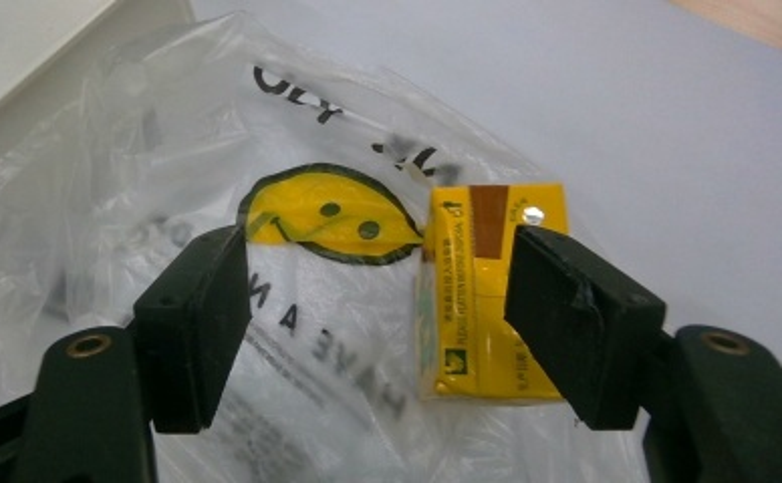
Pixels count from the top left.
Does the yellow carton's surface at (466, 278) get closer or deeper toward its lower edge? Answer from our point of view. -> Closer.
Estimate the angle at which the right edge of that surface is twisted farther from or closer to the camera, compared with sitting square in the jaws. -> Closer to the camera by 5°.
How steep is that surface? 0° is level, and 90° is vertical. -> 1°.
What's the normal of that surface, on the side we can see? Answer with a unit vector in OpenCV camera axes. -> [0.00, -0.33, -0.94]
